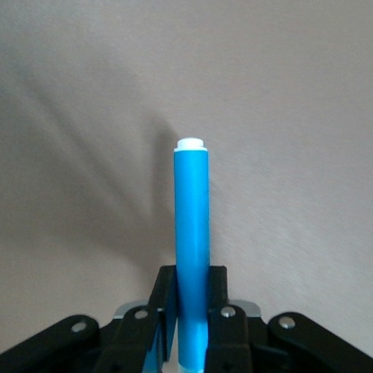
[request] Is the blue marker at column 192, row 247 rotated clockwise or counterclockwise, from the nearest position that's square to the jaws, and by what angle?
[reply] CW by 1 degree
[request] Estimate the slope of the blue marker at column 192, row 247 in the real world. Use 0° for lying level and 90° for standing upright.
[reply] 0 degrees
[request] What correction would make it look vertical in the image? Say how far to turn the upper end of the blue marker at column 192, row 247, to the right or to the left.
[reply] 0 degrees
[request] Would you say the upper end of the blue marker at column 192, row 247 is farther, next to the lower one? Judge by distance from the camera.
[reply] No
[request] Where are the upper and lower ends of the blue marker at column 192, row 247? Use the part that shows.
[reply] column 192, row 138 and column 192, row 372
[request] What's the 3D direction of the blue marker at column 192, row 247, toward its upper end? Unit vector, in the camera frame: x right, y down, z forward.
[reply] [0.00, -0.99, -0.10]
